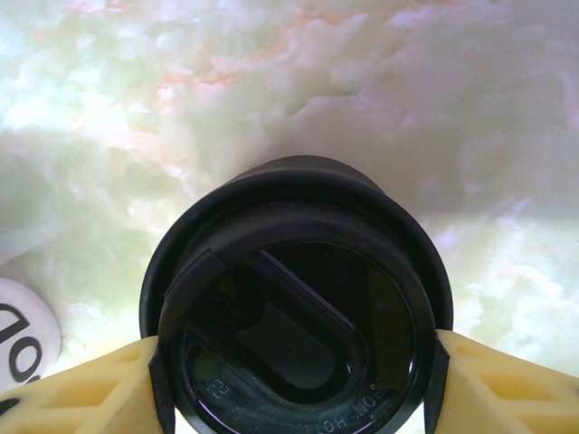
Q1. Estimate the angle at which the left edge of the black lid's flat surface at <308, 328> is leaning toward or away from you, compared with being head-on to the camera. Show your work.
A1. Normal (right, down, forward): x=0.03, y=0.22, z=-0.97
Result: 5 degrees toward me

